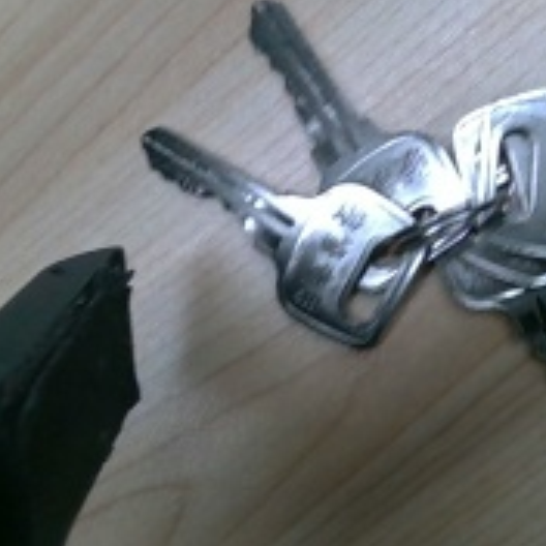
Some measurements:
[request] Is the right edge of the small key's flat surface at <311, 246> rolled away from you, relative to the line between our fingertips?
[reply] nope
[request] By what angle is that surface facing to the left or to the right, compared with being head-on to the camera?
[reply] 14 deg to the left
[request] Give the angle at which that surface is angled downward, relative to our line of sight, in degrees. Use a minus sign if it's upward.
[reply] 0
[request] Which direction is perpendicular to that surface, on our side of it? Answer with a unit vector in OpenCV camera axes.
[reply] x=-0.30, y=0.03, z=-0.95
